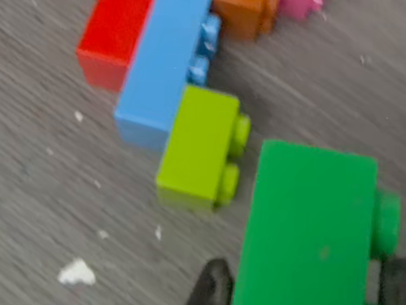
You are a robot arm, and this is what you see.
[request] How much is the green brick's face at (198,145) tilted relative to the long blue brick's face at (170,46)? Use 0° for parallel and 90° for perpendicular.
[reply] 2°.
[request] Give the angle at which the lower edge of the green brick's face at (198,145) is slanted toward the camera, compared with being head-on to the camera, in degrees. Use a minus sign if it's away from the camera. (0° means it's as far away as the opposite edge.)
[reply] 13
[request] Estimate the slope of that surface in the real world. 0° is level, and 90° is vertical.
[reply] 1°.
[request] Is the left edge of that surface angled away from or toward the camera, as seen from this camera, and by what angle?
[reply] 0°.
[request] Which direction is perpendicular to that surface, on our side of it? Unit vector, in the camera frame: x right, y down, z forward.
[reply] (0.00, -0.21, -0.98)
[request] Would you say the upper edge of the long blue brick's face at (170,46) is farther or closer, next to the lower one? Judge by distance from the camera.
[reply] Farther.
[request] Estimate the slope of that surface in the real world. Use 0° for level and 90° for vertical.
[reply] 3°.
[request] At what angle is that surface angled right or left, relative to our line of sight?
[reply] Left by 5°.
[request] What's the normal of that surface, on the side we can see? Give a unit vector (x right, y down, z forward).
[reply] (-0.04, -0.20, -0.98)
